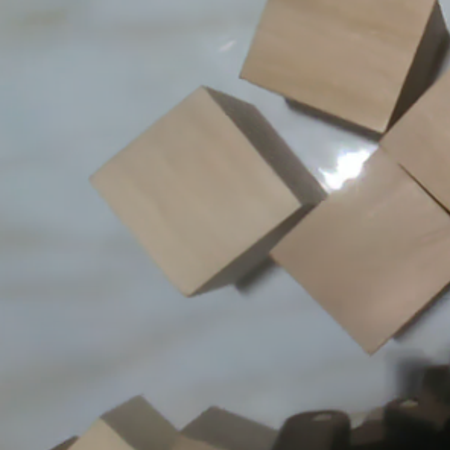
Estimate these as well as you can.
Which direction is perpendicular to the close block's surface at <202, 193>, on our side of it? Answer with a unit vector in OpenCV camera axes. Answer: x=-0.35, y=0.01, z=-0.94
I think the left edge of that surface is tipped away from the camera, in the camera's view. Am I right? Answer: Yes
